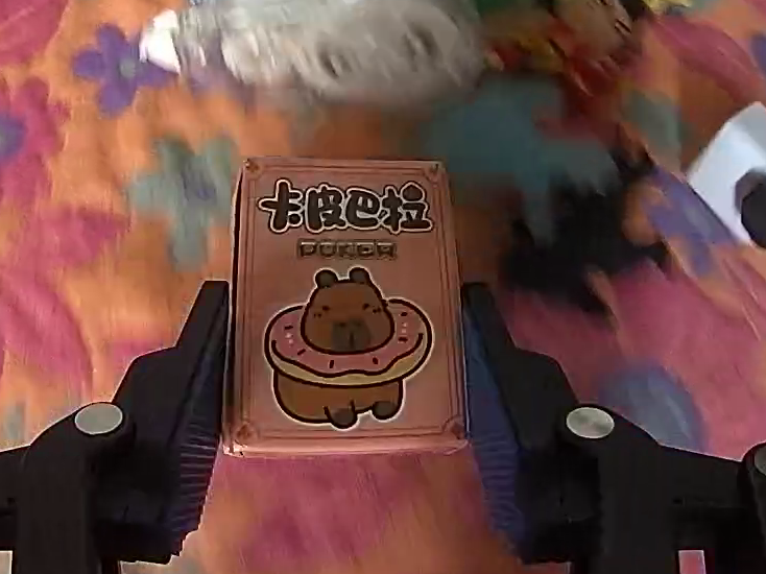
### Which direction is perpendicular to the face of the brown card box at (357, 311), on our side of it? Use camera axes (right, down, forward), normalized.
x=0.10, y=-0.33, z=-0.94

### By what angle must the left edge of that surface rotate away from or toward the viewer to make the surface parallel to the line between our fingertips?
turn it 1° away from the viewer

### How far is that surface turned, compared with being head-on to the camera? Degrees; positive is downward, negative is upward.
-17

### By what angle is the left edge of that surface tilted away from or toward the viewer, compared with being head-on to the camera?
4° toward

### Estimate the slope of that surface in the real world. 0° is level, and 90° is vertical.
5°

